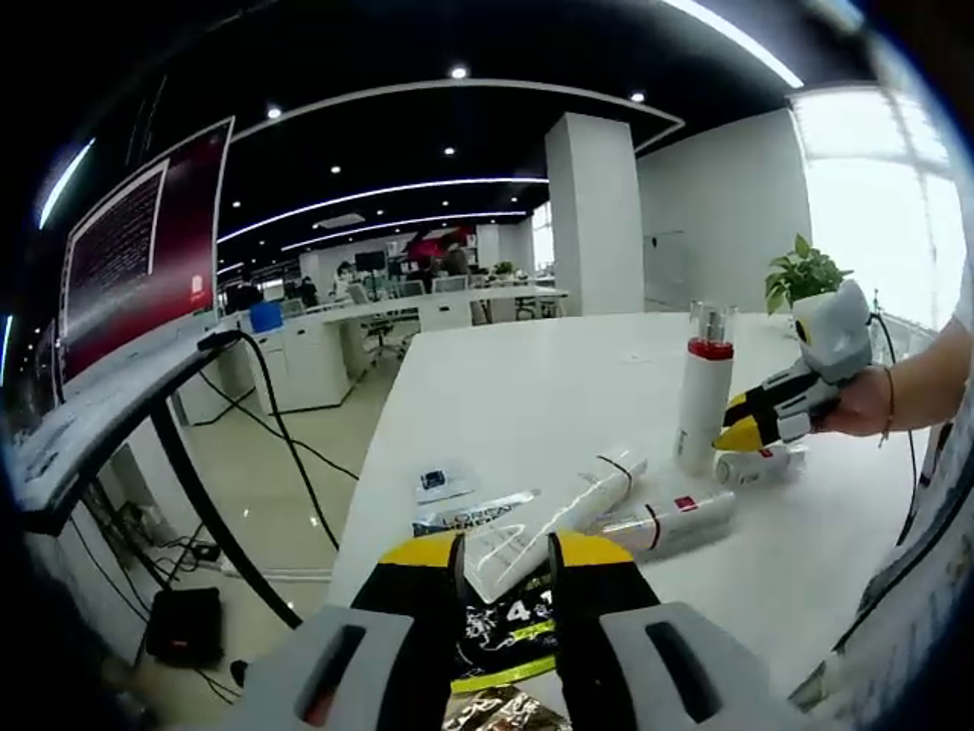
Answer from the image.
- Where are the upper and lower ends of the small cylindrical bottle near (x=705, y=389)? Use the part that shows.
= (x=714, y=304) and (x=687, y=474)
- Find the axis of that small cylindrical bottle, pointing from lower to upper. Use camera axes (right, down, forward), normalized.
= x=-0.04, y=-0.97, z=-0.25
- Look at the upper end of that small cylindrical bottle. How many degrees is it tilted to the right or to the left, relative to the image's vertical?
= 9° to the right
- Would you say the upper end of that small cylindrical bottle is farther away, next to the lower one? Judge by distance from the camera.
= nope
